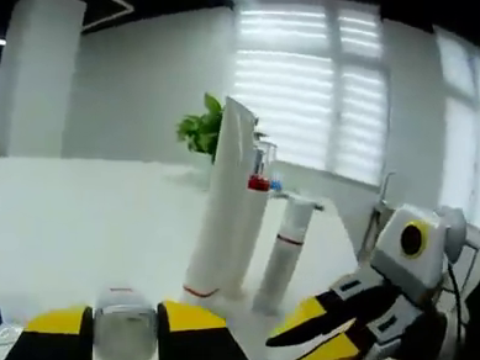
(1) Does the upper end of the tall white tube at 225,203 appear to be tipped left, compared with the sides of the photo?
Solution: no
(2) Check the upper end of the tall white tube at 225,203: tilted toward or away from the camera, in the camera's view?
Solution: toward the camera
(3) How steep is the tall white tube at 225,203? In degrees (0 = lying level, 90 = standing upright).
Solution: 89 deg
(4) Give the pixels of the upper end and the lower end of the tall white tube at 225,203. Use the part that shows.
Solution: 241,99 and 198,305
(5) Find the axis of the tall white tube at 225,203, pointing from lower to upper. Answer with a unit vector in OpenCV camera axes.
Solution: [0.19, -0.98, -0.11]
